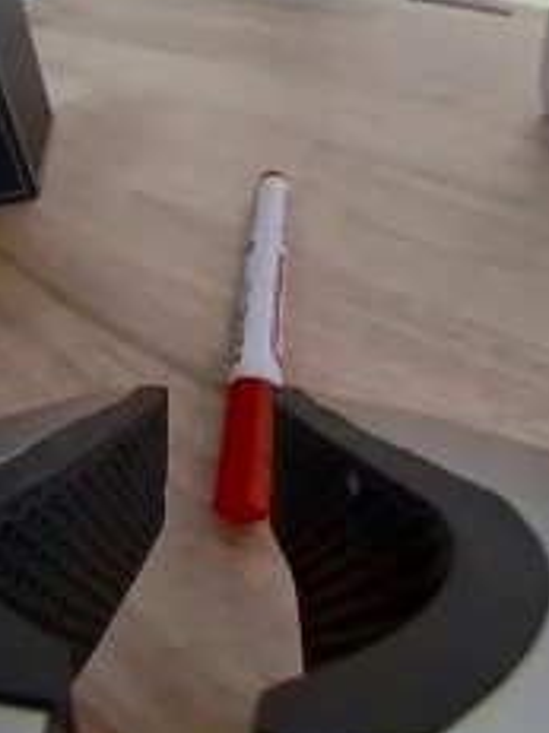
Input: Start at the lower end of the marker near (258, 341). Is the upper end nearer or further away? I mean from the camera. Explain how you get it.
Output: Ends: upper (273, 172); lower (238, 521)
Axis, lower to upper (right, down, forward): [0.07, -0.86, 0.50]
Result: Further away.
